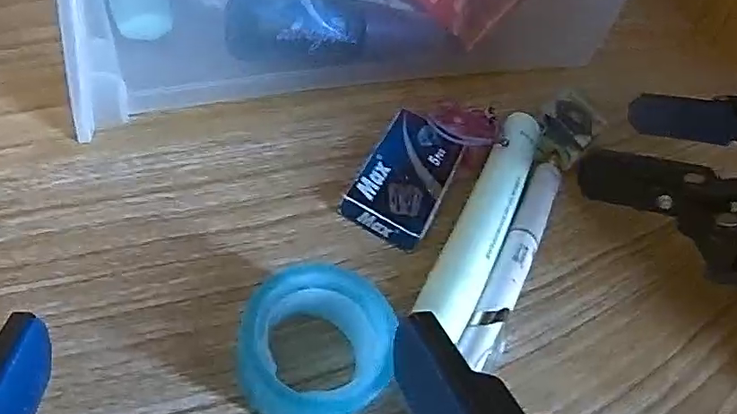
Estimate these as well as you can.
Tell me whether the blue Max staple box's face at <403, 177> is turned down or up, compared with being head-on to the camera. up
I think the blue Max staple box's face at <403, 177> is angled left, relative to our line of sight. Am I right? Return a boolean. false
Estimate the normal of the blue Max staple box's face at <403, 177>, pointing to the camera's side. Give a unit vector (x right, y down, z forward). [0.26, -0.53, -0.81]
